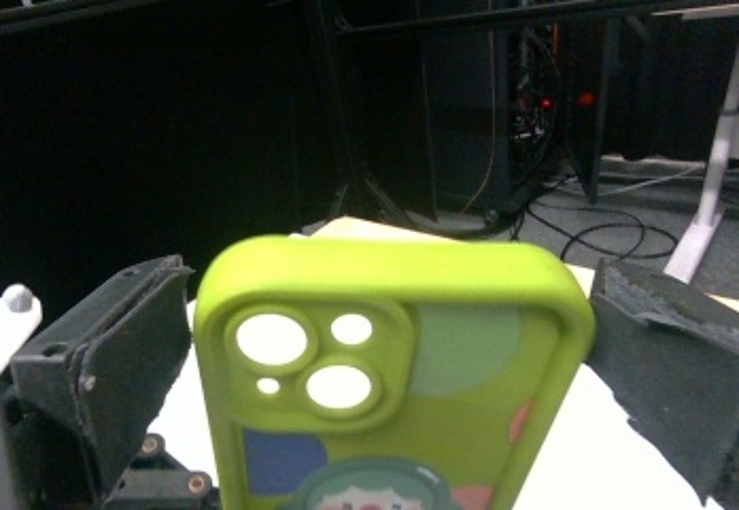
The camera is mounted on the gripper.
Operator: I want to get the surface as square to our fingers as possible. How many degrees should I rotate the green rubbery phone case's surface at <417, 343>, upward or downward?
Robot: turn it upward by 16°
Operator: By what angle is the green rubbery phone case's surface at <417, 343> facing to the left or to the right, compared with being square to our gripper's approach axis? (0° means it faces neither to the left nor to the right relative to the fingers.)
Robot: to the right by 2°
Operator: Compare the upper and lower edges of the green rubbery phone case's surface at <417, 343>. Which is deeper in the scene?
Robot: the lower edge
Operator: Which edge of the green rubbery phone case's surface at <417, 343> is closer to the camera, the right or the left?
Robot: the left edge
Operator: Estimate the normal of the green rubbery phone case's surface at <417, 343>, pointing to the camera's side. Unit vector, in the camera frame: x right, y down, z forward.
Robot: x=0.10, y=0.55, z=-0.83
